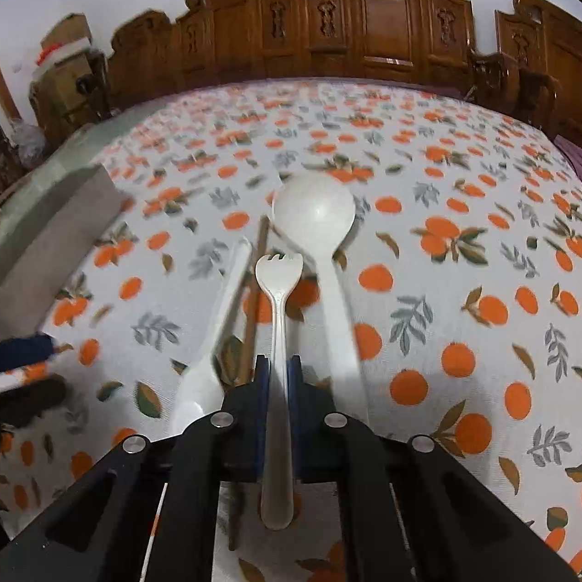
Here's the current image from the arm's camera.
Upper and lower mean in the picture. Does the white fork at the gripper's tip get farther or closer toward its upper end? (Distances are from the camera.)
farther
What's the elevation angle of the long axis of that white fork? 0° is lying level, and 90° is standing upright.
2°
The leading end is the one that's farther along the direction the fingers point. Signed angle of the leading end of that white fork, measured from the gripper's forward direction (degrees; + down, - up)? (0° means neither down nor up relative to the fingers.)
-38
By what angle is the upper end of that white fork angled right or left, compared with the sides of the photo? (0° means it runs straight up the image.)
0°
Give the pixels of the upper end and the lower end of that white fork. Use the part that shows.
column 279, row 254 and column 277, row 530
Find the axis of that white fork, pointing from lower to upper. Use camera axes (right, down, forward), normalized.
[-0.02, -0.79, 0.61]
